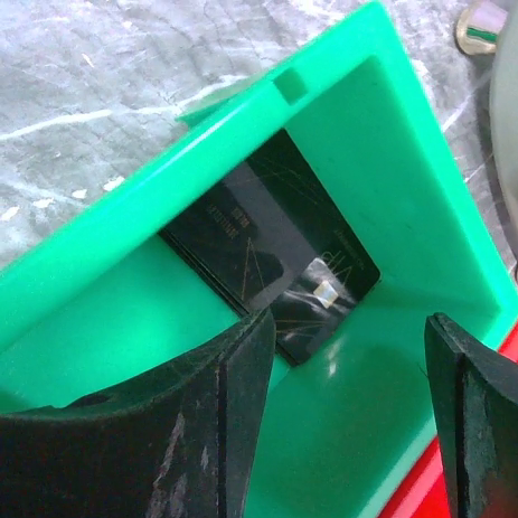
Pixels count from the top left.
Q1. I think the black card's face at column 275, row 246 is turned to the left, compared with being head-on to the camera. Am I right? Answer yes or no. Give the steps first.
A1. Normal (right, down, forward): [0.35, 0.15, -0.92]
Result: No

